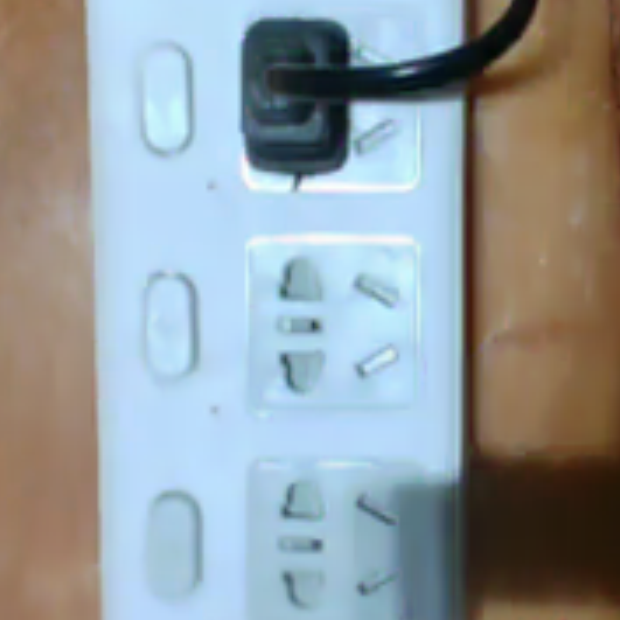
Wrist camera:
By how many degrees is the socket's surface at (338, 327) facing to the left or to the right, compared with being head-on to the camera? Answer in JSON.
{"direction": "left", "degrees": 3}
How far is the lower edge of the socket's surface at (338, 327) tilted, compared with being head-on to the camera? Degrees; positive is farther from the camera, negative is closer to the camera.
7
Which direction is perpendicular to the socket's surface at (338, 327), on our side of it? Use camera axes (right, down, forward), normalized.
[-0.07, 0.10, -0.99]
